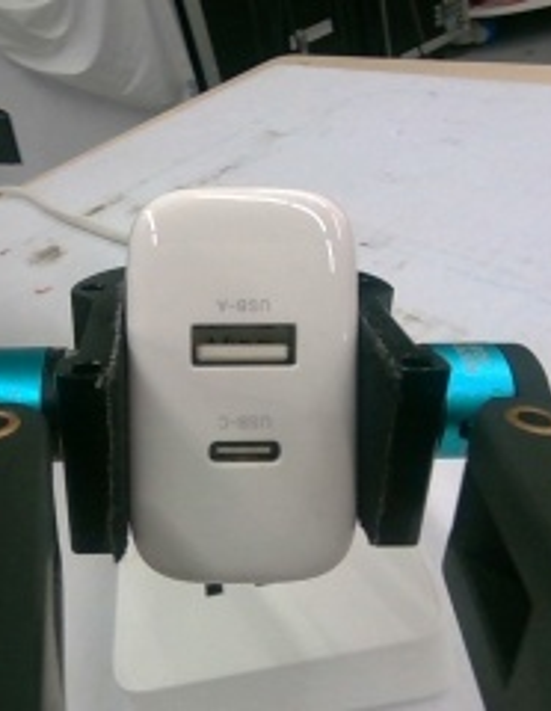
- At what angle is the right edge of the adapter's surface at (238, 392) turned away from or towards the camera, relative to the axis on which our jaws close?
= 4 degrees towards
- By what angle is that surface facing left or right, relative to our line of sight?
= 2 degrees right
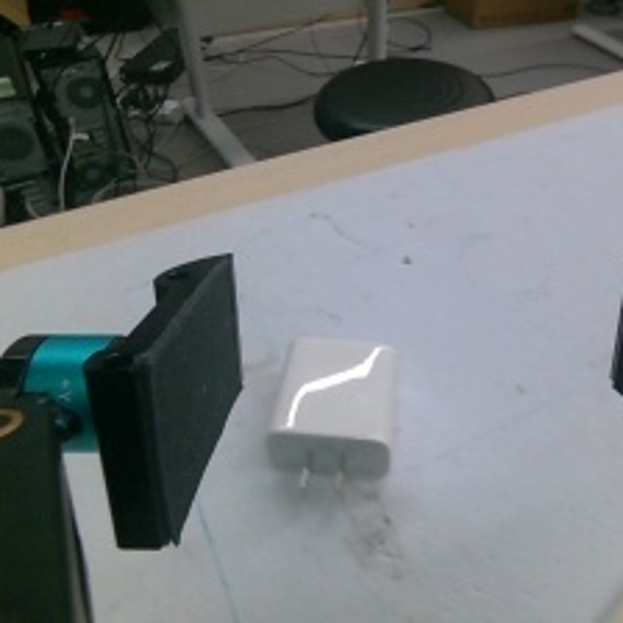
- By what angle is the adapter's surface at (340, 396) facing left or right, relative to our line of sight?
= 1 degree left
